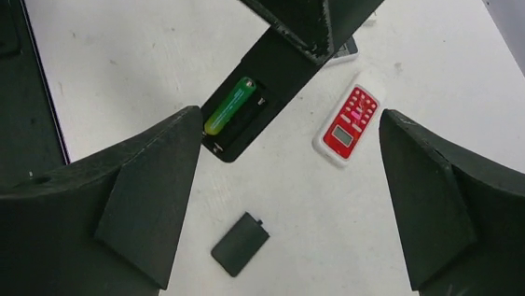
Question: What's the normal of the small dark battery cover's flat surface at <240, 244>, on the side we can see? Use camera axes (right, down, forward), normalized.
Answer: [0.25, -0.18, -0.95]

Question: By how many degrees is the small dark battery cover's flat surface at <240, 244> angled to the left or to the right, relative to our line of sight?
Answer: 11 deg to the right

